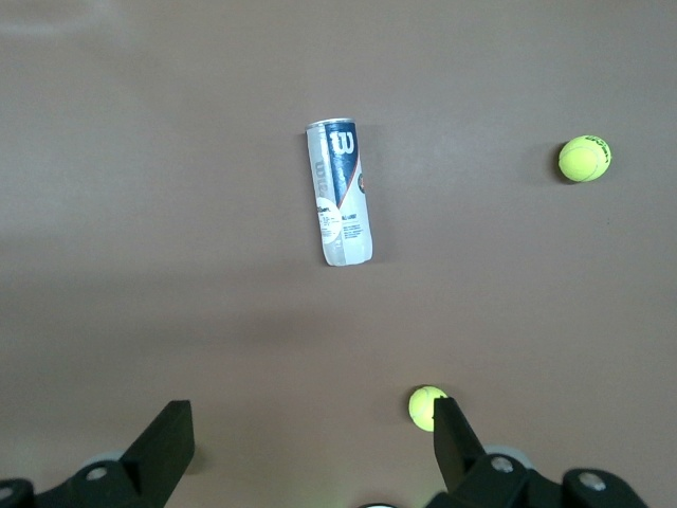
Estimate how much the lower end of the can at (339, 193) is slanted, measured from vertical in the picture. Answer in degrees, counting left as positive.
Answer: -8
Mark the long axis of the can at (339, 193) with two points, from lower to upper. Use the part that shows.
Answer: (350, 265) and (329, 119)
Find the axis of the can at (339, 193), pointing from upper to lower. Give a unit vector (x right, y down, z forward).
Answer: [0.15, 0.98, 0.16]
